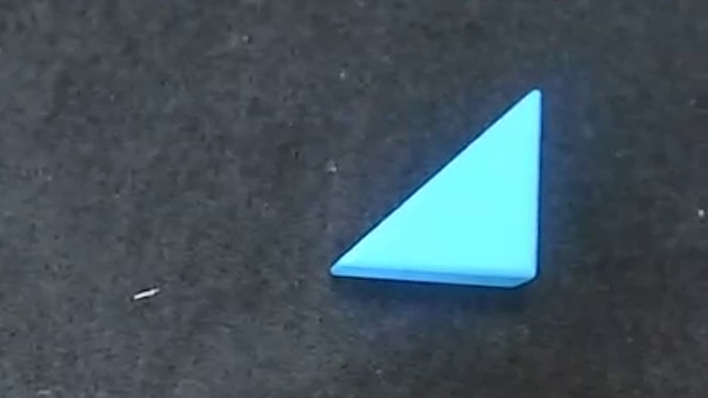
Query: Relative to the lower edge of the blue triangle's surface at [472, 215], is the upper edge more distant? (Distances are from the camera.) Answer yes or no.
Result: yes
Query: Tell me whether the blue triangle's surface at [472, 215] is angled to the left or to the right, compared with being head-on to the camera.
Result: to the right
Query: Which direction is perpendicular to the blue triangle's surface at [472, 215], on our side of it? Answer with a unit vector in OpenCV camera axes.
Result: (0.26, -0.23, -0.94)
